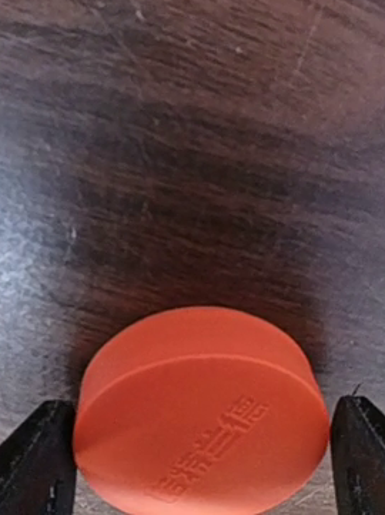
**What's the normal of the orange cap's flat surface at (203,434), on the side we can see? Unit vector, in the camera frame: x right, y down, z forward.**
x=0.04, y=0.29, z=-0.96

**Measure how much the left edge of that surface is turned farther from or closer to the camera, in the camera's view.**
5° closer to the camera

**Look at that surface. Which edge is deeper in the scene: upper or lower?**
the lower edge

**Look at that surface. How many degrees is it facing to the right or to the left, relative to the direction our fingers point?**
3° to the right

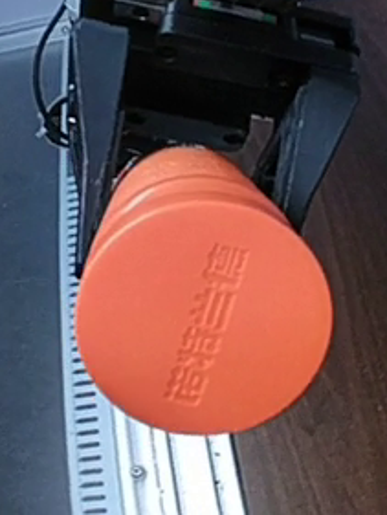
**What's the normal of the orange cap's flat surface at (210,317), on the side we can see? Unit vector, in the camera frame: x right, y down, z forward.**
x=0.05, y=0.26, z=-0.97

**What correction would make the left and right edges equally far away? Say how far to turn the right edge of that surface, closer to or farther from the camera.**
turn it 5° closer to the camera

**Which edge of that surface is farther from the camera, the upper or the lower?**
the lower edge

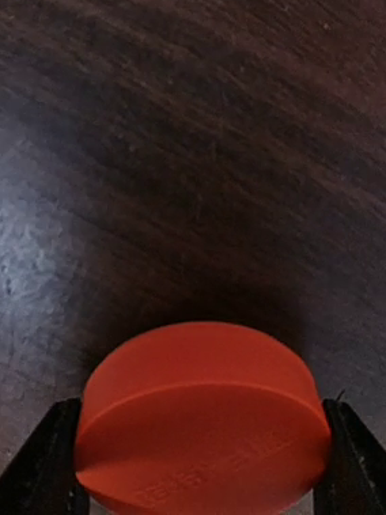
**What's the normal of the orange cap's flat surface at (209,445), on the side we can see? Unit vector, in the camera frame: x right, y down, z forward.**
x=0.07, y=0.37, z=-0.93

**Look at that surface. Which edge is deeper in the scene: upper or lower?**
the lower edge

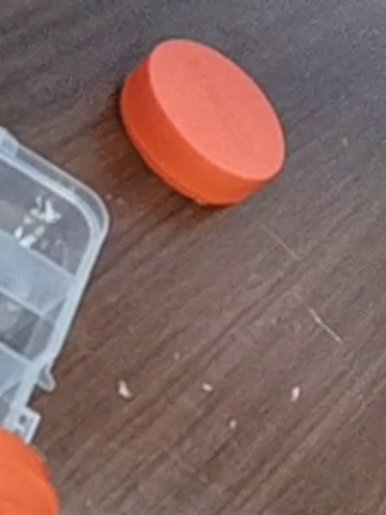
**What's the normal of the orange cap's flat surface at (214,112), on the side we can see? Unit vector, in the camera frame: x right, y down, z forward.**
x=0.60, y=-0.41, z=-0.69

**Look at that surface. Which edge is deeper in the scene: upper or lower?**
the upper edge

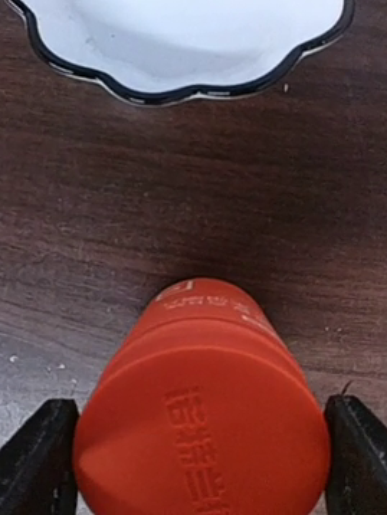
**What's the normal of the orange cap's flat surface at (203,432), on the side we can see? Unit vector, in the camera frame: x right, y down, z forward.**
x=0.03, y=-0.15, z=-0.99

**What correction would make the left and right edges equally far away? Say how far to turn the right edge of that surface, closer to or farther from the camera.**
turn it 3° closer to the camera

